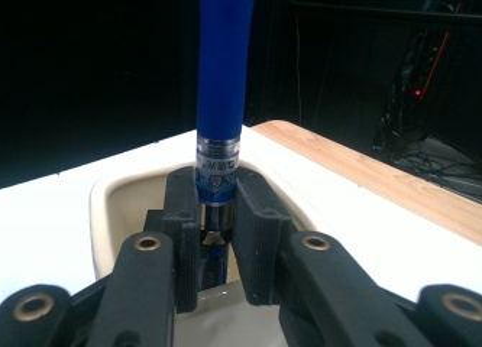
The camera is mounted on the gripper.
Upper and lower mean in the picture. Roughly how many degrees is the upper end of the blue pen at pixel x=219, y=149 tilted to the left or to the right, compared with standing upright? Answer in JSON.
{"direction": "left", "degrees": 1}
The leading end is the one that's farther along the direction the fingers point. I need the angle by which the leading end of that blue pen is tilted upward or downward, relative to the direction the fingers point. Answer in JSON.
{"direction": "down", "degrees": 75}
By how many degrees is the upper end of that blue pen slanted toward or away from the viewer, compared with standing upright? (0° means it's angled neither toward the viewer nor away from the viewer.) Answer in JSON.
{"direction": "toward", "degrees": 3}
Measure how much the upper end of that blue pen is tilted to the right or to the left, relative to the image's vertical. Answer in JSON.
{"direction": "right", "degrees": 3}
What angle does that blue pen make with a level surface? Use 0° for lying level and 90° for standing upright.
87 degrees
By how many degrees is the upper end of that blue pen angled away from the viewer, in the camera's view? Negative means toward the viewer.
-36
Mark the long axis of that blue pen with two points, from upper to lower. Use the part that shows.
x=226, y=0 and x=213, y=289
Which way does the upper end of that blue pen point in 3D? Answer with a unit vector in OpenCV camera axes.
(0.08, -0.84, -0.54)
